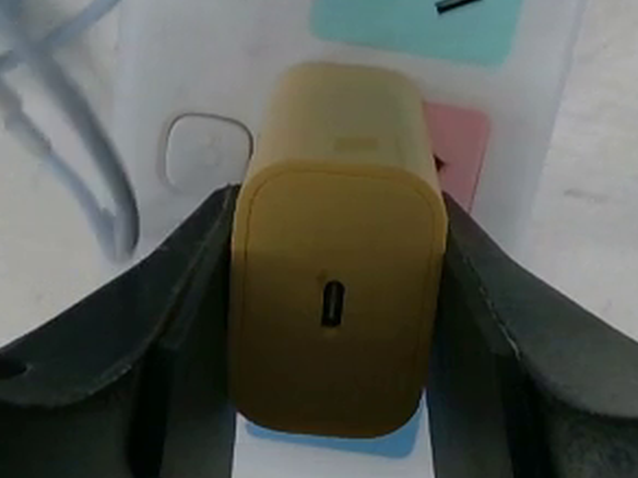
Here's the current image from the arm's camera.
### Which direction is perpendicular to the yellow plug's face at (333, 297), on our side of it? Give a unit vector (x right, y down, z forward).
[-0.03, 0.37, -0.93]

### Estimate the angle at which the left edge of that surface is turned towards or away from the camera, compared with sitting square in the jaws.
0 deg.

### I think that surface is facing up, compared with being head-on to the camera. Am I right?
No.

